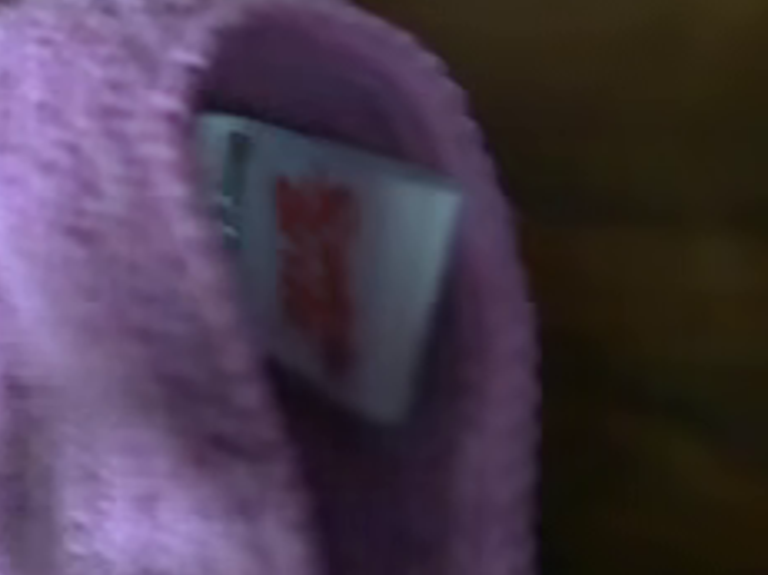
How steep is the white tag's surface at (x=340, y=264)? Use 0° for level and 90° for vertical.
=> 6°
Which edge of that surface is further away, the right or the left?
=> Left
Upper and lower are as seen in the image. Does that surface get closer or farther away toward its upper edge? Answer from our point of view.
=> Closer
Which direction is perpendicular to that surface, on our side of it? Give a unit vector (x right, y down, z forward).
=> (-0.37, 0.18, -0.91)
